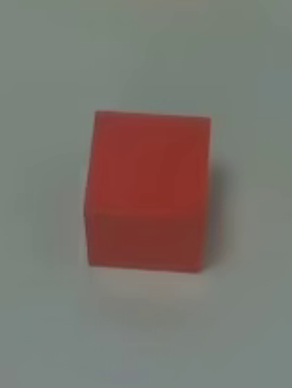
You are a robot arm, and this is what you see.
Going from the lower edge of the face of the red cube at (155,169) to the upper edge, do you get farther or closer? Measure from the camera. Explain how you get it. Normal (right, down, forward): [0.01, -0.49, -0.87]
Result: Farther.
